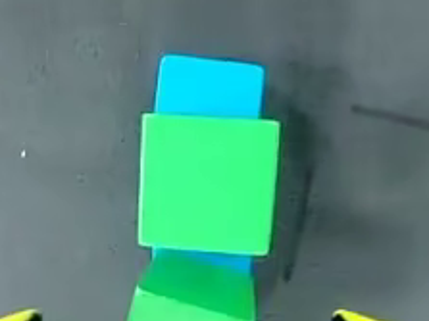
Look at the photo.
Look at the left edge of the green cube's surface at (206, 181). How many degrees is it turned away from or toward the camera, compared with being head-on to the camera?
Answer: 5° away from the camera
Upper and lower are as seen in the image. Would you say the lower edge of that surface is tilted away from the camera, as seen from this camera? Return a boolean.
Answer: True
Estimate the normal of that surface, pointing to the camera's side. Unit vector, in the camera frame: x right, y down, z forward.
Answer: (-0.06, 0.12, -0.99)
